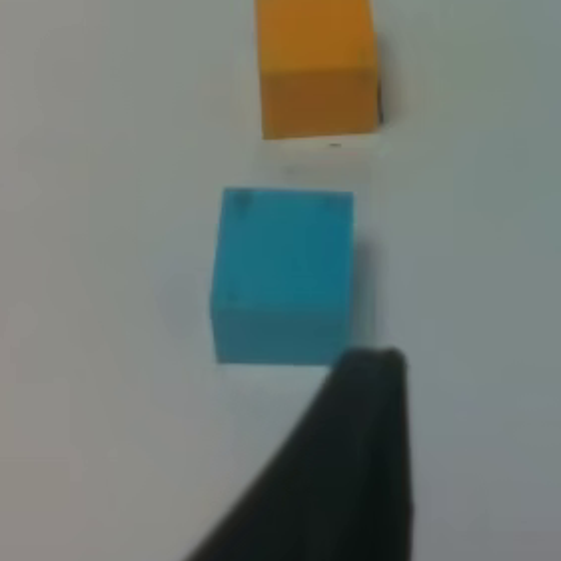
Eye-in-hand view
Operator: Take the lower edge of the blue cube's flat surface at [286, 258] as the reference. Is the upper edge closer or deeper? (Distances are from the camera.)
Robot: Deeper
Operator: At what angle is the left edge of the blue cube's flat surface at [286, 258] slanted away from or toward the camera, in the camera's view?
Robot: Away from the camera by 2°
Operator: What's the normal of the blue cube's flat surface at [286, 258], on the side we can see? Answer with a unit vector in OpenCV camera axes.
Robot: (-0.03, -0.47, -0.88)
